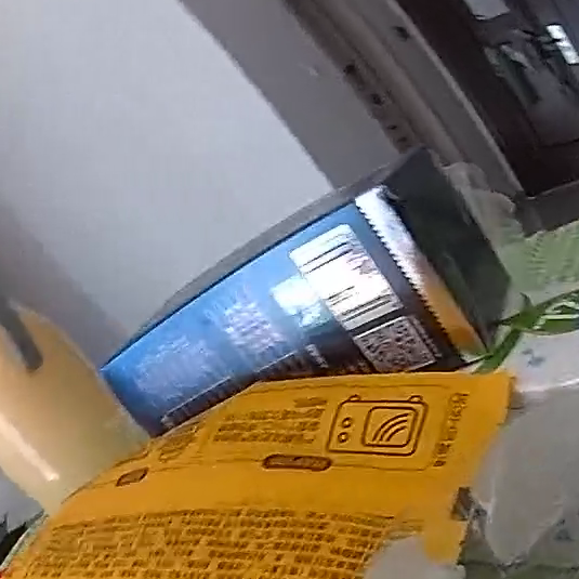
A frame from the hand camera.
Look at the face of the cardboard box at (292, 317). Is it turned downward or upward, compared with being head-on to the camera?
down
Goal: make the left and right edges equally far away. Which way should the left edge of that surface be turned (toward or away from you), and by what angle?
turn it 24° toward me
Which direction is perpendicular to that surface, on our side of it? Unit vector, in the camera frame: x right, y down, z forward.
(-0.37, 0.39, -0.84)
